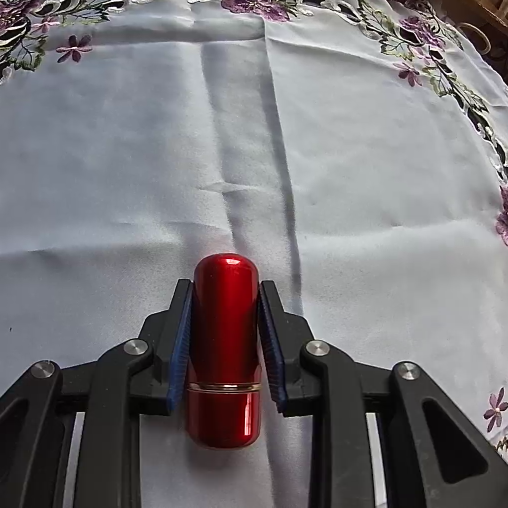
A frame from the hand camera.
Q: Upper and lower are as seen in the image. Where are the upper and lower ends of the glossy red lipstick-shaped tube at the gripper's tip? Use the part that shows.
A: x=222, y=253 and x=223, y=448
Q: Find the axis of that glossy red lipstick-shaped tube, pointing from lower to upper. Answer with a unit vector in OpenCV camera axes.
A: [-0.04, -0.96, 0.27]
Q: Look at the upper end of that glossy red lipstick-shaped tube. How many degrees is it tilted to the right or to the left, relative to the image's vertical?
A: 0 degrees
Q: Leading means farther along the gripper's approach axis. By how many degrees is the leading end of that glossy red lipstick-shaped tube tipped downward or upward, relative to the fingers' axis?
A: Up by 51 degrees
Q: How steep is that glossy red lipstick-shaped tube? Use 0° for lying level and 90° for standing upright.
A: 0 degrees
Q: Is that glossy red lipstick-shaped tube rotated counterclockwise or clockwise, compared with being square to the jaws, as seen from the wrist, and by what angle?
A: CCW by 1 degree
